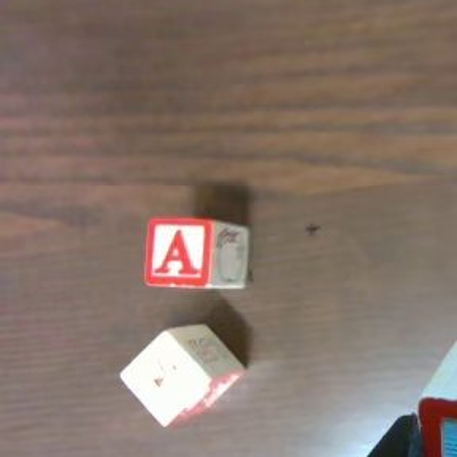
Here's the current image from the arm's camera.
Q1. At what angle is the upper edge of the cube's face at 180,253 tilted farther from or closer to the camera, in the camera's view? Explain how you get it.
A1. Normal (right, down, forward): x=-0.50, y=-0.11, z=-0.86
Result: Farther by 5 degrees.

